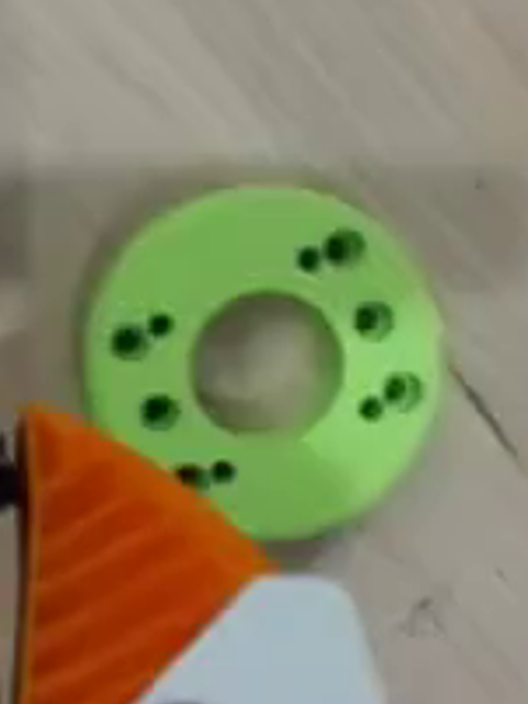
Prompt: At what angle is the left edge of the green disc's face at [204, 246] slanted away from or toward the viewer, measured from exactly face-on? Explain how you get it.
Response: Normal (right, down, forward): [0.22, 0.08, -0.97]
Result: 10° toward

